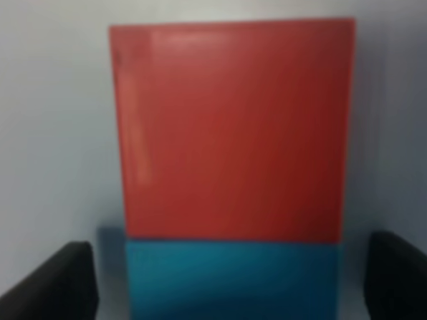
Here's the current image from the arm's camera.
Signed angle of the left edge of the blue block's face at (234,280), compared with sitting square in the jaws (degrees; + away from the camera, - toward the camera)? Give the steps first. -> Normal (right, down, forward): (-0.07, 0.30, -0.95)
Line between the fingertips: (1.00, -0.01, 0.01)
Result: 5
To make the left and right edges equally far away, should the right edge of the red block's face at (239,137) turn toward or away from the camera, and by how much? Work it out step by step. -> Normal (right, down, forward): (-0.07, 0.31, -0.95)
Result: turn it away from the camera by 1 degree
